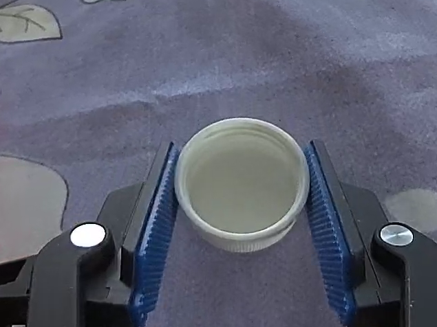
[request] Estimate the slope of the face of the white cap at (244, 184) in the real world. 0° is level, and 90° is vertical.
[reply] 5°.
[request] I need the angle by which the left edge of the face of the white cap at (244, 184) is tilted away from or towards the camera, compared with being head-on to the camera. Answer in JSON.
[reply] {"direction": "away", "degrees": 6}
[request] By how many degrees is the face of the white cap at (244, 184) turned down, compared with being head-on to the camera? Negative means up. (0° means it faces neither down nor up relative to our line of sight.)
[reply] -16
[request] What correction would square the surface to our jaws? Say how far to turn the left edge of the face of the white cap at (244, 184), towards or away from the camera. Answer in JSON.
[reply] {"turn": "towards", "degrees": 7}
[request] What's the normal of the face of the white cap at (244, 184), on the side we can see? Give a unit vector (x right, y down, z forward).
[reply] (-0.16, -0.31, -0.94)
